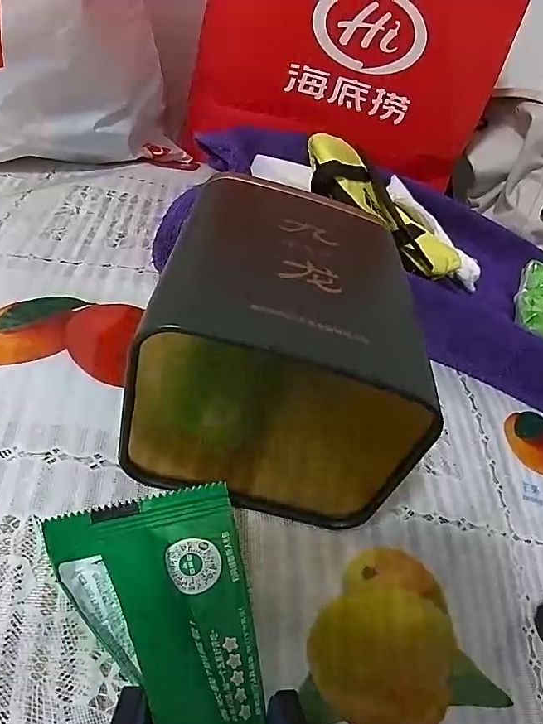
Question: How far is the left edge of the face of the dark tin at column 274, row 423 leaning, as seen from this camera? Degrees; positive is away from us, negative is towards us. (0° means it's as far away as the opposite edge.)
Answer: 6

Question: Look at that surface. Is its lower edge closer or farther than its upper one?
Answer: Farther.

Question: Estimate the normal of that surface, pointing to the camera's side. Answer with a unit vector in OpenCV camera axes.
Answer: x=-0.07, y=0.62, z=-0.78

